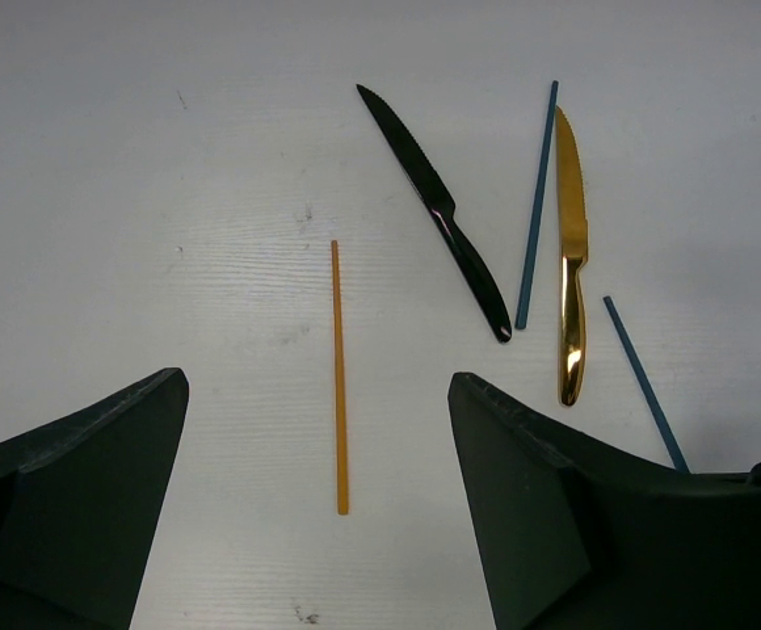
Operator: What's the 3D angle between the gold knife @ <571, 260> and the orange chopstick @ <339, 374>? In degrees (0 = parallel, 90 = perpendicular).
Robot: 4°.
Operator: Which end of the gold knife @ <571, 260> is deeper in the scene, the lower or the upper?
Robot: Upper.
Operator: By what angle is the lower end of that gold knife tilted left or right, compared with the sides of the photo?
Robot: 1° right.
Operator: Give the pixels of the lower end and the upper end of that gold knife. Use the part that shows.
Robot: <574, 406> and <568, 106>
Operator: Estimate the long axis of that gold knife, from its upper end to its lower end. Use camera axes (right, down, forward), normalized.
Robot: (-0.03, 0.99, -0.13)
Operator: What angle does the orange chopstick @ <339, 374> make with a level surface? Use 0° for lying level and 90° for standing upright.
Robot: 0°.
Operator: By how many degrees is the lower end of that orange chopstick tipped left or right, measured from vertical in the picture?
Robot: 2° right.
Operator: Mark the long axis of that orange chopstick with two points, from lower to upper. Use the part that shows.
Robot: <344, 515> and <335, 240>
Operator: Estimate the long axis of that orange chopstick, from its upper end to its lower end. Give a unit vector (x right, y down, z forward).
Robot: (0.04, 0.99, -0.13)
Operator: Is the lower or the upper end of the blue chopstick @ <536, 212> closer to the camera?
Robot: Lower.
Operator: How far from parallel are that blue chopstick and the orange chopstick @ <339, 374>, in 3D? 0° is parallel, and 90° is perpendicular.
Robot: 13°.
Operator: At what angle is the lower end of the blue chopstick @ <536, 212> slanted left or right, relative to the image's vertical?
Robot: 8° left.
